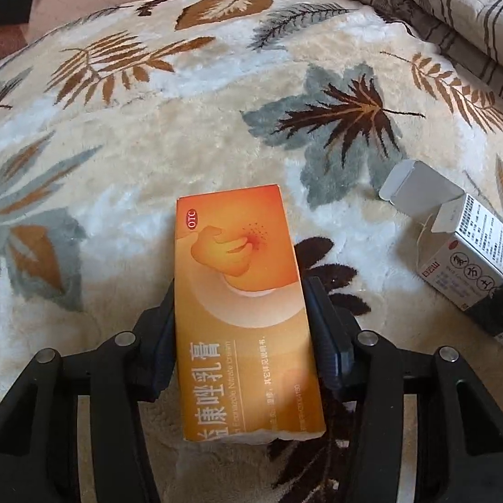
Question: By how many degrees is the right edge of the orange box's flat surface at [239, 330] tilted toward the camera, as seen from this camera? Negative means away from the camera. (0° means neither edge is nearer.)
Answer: 2

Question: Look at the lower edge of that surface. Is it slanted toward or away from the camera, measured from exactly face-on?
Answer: toward

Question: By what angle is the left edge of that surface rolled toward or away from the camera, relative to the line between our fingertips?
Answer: away by 1 deg

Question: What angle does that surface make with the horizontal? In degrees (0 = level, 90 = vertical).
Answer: 6 deg

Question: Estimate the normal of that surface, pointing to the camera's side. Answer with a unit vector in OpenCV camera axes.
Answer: (0.01, -0.48, -0.88)

